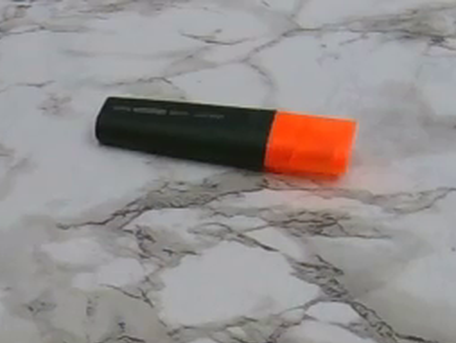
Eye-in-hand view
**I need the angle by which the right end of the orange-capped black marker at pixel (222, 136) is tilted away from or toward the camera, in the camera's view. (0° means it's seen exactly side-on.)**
10 deg toward

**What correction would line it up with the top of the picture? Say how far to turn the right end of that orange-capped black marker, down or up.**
turn it 8 deg up

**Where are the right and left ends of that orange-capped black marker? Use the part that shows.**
(352, 156) and (96, 118)

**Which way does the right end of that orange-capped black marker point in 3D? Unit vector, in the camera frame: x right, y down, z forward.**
(0.97, 0.17, -0.15)

